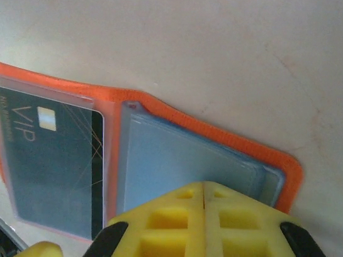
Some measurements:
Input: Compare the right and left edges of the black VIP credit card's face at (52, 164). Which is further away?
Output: Left.
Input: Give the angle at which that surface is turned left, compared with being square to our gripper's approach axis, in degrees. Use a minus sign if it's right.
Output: 10
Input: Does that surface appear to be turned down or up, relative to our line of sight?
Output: Down.
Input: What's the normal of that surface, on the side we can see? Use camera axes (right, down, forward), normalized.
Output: [-0.29, 0.45, -0.84]
